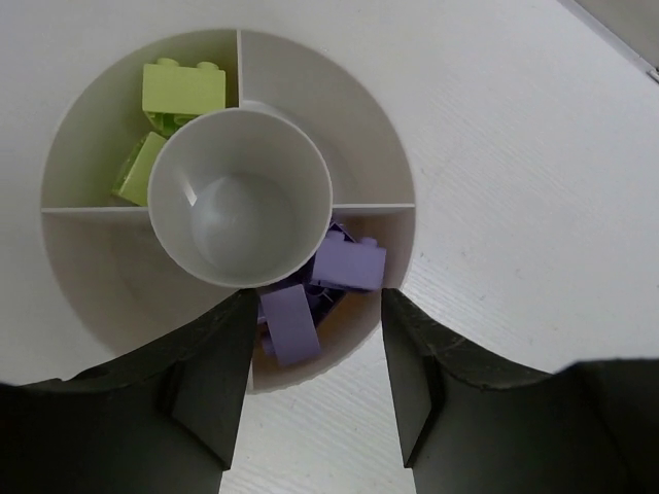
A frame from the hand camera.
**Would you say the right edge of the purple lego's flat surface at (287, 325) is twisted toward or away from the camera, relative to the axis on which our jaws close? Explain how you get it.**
Normal (right, down, forward): (0.23, -0.05, -0.97)
Line between the fingertips: (1.00, -0.01, -0.01)
Result: away

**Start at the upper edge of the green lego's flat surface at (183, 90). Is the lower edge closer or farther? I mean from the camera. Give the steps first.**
Normal (right, down, forward): (0.20, -0.07, -0.98)
Result: closer

